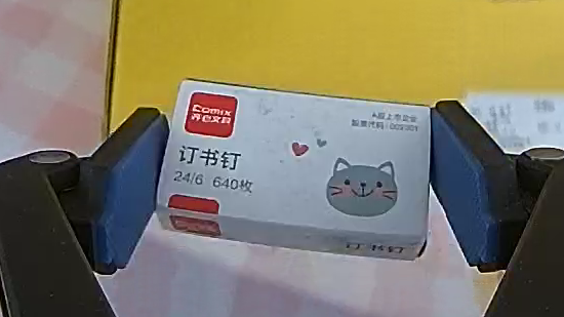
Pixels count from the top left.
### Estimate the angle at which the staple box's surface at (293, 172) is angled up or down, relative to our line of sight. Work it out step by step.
Normal (right, down, forward): (-0.03, -0.28, -0.96)
Result: 15° up.

